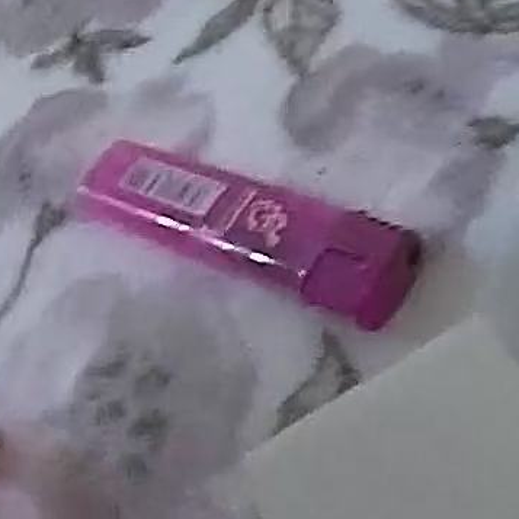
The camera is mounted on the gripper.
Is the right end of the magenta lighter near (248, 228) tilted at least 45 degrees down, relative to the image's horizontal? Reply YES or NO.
NO

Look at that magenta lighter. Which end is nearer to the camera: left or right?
Right

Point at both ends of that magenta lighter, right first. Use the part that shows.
(410, 295) and (88, 163)

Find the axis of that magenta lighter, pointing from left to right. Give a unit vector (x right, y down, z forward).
(0.76, 0.33, -0.57)

